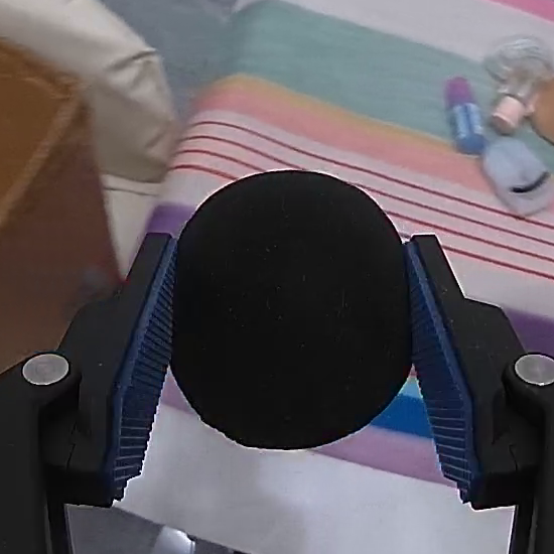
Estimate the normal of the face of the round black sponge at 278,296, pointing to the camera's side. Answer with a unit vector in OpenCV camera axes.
x=0.06, y=-0.15, z=-0.99
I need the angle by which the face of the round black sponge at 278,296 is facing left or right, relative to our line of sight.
right by 3°
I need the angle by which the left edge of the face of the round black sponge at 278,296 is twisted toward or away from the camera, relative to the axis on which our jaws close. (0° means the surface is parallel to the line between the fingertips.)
toward by 3°
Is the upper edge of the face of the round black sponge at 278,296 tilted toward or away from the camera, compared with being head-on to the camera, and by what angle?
away by 7°
